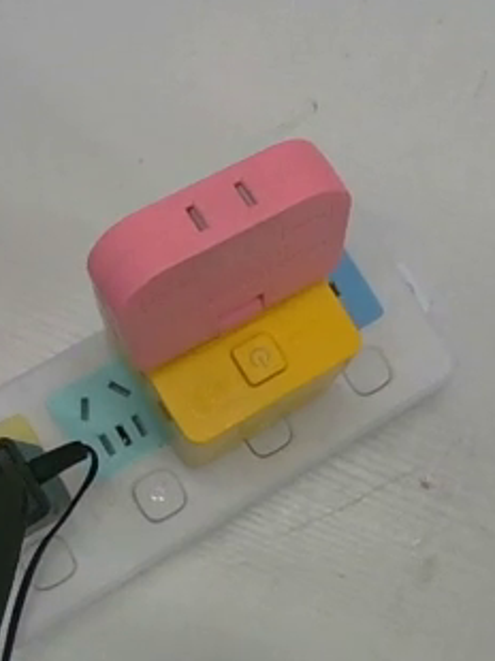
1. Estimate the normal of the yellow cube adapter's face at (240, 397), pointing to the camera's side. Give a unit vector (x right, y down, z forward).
x=0.13, y=-0.09, z=-0.99
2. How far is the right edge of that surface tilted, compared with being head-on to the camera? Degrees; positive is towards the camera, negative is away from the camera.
-7
